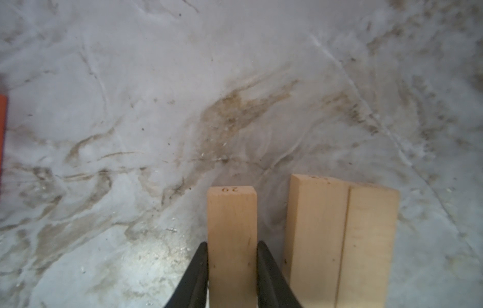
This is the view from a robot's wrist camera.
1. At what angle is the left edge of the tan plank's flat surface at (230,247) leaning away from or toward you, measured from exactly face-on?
0°.
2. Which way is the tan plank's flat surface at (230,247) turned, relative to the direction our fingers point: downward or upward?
Upward.
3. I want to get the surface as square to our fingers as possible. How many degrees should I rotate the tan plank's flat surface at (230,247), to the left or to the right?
0°.
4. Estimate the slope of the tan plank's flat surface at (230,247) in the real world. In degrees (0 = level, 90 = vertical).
5°.
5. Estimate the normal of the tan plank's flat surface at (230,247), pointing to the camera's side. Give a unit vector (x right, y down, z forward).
(0.06, -0.01, -1.00)
